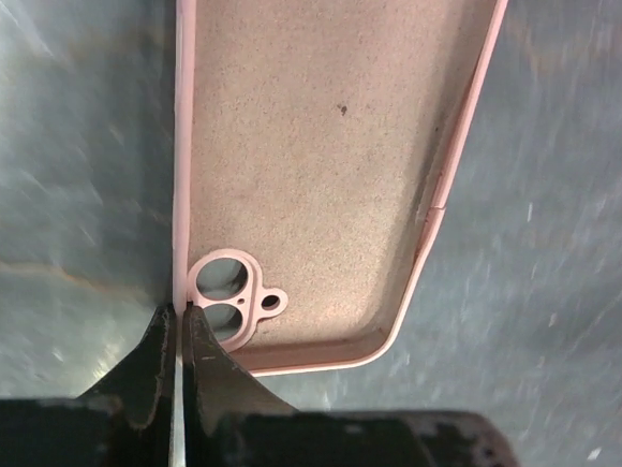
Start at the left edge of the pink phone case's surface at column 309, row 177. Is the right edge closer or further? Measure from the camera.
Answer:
Further.
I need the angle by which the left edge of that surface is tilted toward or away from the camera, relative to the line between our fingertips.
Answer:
10 degrees toward.
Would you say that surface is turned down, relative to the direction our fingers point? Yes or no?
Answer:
No.
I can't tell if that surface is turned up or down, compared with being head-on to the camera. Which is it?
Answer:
Down.
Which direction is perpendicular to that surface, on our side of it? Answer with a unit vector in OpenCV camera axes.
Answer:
x=0.40, y=0.46, z=-0.79
